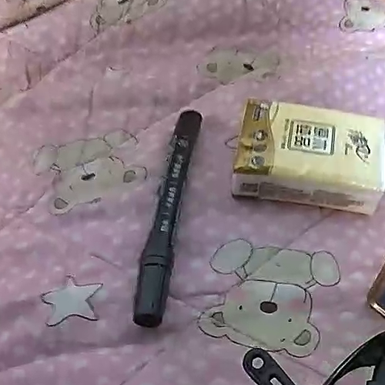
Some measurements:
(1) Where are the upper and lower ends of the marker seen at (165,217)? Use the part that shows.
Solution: (193,110) and (146,327)
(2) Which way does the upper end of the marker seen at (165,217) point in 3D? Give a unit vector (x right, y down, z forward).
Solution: [0.12, -0.75, 0.65]
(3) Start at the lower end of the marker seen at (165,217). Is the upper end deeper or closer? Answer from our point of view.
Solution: Deeper.
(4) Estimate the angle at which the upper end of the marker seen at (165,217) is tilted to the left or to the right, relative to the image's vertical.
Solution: To the right by 12 degrees.
